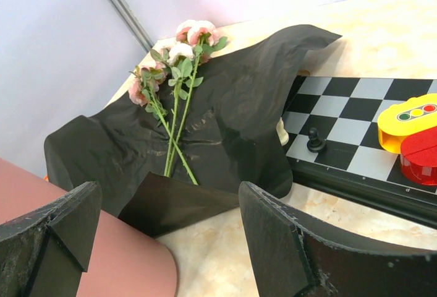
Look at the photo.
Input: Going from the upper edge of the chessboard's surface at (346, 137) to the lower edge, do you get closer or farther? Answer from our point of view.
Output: Closer.
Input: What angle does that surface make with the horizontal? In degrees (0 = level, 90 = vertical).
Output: 1°.
